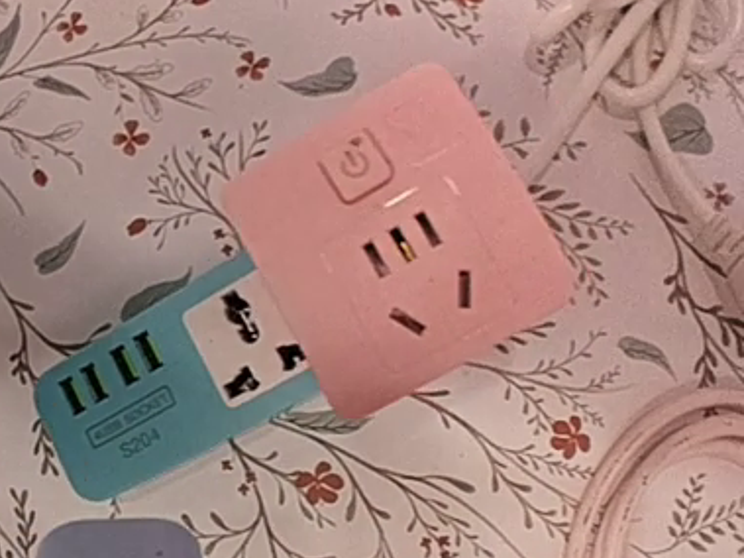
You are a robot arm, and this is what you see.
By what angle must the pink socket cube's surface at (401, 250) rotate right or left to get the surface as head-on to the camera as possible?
0°
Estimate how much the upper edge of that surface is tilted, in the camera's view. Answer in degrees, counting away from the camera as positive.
8
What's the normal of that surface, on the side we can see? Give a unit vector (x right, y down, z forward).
[-0.04, -0.10, -0.99]
